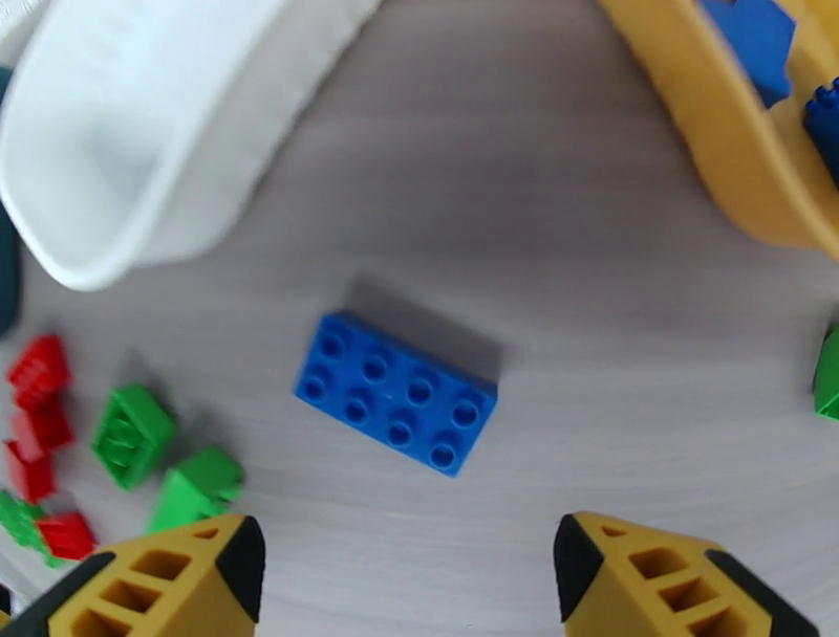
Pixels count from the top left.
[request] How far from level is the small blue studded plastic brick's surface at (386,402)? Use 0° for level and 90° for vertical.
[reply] 3°
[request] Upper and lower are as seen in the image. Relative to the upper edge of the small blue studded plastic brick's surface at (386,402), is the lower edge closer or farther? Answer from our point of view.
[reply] farther
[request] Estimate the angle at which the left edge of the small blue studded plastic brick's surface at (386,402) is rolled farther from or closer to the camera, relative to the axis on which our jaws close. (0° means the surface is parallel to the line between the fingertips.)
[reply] farther by 8°
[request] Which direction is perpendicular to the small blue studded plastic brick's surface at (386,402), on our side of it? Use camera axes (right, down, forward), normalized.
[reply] (-0.13, 0.12, -0.98)
